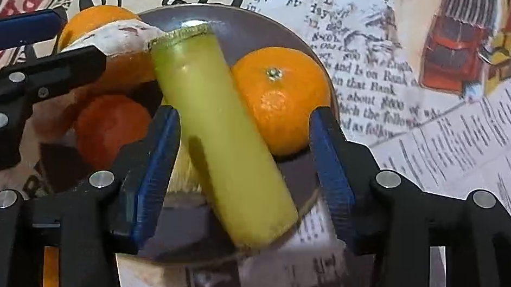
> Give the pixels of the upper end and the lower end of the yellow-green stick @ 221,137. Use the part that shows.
174,27 and 272,243
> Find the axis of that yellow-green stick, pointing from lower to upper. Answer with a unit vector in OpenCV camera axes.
[-0.41, -0.91, -0.05]
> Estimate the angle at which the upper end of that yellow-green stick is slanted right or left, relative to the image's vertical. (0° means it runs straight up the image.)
left by 24°
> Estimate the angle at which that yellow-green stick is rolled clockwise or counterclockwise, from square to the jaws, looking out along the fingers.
counterclockwise by 28°
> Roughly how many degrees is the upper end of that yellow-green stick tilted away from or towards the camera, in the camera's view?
0°
